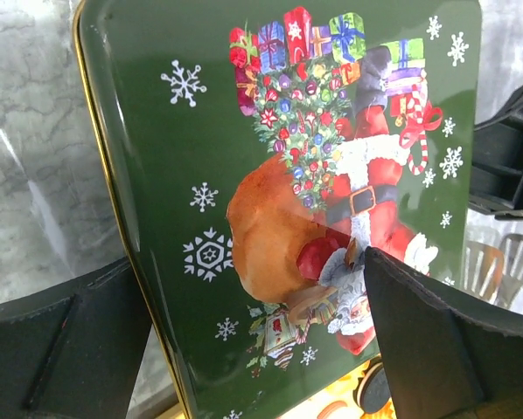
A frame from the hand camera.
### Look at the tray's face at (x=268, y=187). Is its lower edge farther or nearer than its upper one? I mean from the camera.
Farther.

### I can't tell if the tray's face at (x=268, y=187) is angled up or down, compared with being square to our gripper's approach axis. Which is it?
Up.

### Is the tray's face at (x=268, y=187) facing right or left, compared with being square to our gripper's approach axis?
Right.

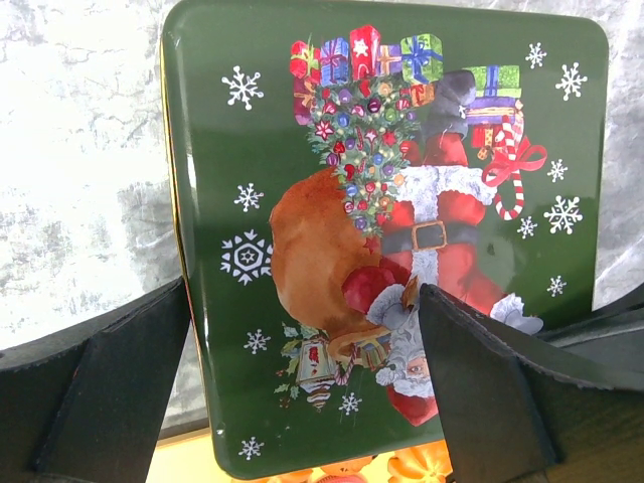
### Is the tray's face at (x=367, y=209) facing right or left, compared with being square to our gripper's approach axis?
Right.

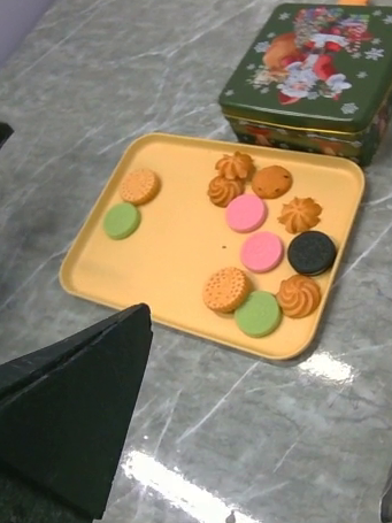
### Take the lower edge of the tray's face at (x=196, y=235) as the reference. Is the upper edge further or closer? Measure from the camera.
Further.

